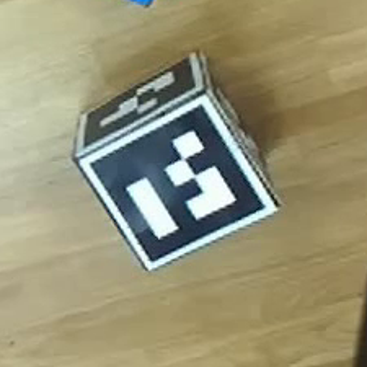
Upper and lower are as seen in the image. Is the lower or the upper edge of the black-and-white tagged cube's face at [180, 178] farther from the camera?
the lower edge
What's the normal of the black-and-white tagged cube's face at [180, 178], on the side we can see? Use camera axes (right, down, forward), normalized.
[0.04, 0.31, -0.95]
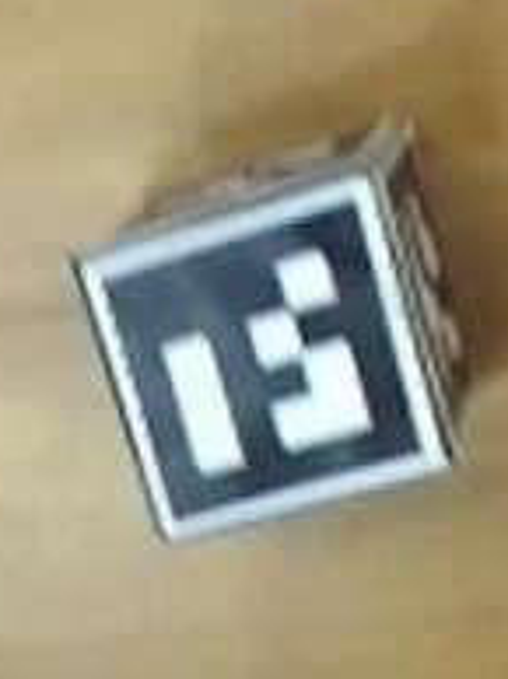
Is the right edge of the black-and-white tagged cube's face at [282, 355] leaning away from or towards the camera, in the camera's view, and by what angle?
10° towards the camera
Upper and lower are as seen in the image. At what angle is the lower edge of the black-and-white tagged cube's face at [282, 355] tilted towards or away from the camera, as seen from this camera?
12° away from the camera
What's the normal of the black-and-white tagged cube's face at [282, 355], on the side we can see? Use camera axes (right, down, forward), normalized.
[-0.17, 0.21, -0.96]
